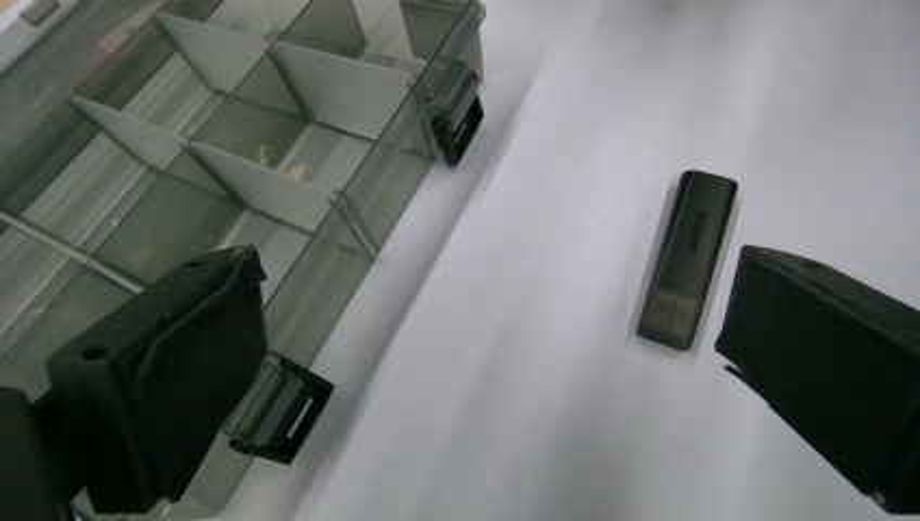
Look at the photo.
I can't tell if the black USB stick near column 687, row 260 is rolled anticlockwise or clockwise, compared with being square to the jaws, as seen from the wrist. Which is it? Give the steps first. Ends: upper column 715, row 174; lower column 660, row 342
Axis, lower to upper (right, down, forward): (0.43, -0.86, 0.29)
Fingers: (0.00, -0.30, 0.95)
Result: Clockwise.
